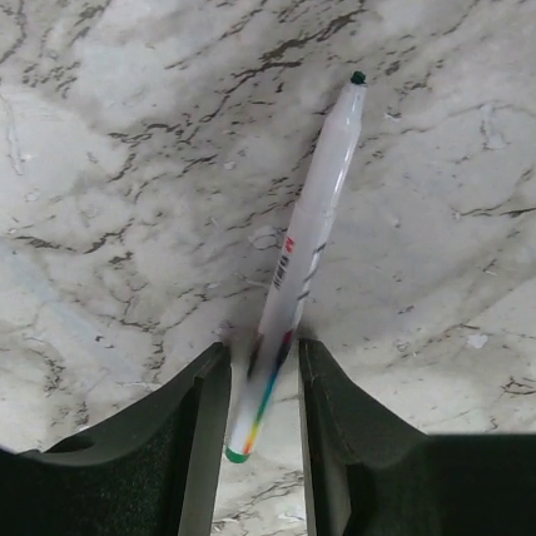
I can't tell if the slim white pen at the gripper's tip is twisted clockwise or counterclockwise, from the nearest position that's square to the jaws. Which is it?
CW
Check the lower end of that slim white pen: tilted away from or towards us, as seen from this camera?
away
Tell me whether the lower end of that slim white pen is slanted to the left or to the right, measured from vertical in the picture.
left
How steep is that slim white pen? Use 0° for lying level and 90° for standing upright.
2°
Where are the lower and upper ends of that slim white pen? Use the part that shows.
(234, 461) and (359, 72)
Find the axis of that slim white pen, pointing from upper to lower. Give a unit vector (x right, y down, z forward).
(-0.23, 0.82, 0.53)
